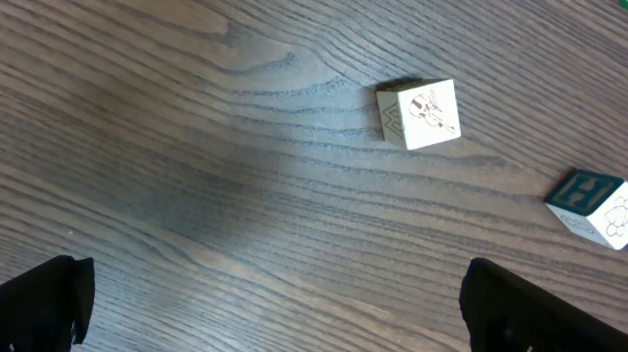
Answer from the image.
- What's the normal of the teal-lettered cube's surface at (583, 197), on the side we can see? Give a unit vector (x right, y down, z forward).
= [-0.65, -0.66, -0.37]
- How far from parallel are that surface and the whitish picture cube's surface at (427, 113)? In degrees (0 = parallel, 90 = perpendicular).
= 86°
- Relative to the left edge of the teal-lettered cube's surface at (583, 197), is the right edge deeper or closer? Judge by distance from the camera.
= Closer
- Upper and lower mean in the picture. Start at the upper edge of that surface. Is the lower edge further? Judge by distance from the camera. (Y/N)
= N
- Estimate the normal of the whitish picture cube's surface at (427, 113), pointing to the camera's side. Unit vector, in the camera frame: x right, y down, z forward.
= [0.21, 0.22, -0.95]
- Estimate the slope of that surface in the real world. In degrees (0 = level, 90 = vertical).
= 1°
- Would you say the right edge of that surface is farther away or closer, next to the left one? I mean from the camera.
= Farther away
